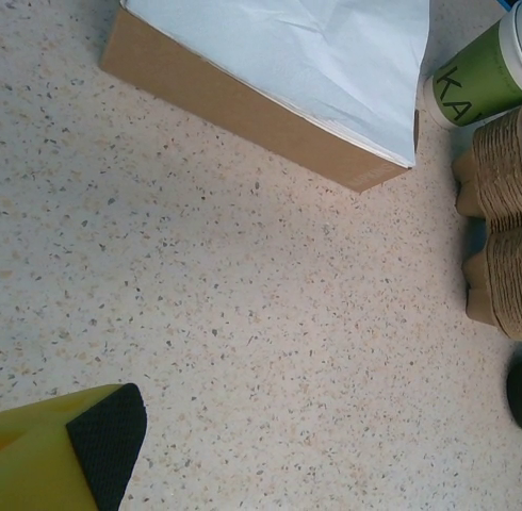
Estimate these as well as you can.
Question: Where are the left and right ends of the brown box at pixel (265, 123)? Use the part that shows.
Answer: (107, 44) and (395, 189)

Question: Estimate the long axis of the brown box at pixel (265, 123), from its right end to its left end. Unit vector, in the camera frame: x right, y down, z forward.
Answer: (-0.88, -0.28, -0.39)

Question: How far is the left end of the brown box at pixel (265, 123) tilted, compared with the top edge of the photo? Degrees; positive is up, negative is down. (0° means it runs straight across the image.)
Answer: 27

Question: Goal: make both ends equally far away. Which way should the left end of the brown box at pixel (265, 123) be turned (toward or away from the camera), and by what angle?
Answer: Turn it 20 degrees away from the camera

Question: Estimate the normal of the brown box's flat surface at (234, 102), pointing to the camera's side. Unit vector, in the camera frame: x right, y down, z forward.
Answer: (-0.19, 0.95, -0.25)

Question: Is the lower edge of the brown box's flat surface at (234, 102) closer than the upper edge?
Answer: Nope

